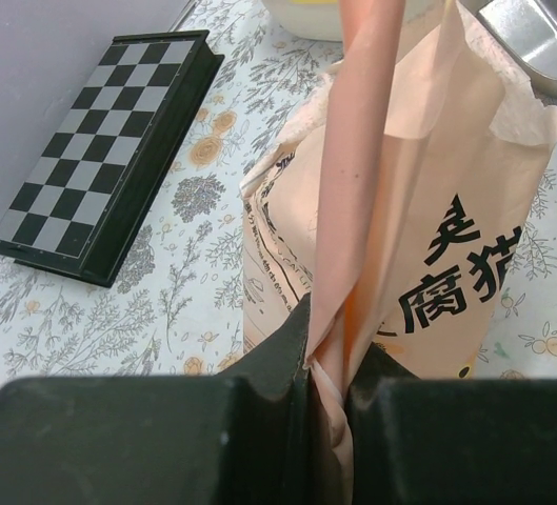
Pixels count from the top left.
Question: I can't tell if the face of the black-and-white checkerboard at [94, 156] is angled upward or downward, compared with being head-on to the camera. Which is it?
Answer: Upward

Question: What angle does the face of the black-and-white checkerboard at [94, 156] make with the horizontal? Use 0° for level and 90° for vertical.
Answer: 0°

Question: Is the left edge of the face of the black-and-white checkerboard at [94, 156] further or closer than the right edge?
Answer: Further

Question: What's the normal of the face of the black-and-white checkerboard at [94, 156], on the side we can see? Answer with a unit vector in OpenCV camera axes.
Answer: x=-0.39, y=-0.41, z=-0.83

